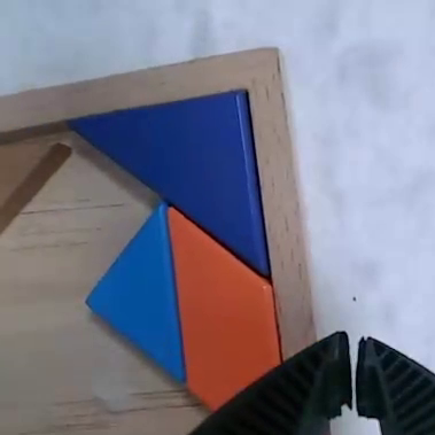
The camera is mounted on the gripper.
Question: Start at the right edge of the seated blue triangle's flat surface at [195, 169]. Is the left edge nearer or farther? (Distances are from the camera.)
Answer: farther

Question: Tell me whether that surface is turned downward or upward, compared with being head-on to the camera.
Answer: up

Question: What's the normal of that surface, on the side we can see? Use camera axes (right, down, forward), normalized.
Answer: (-0.35, -0.11, -0.93)

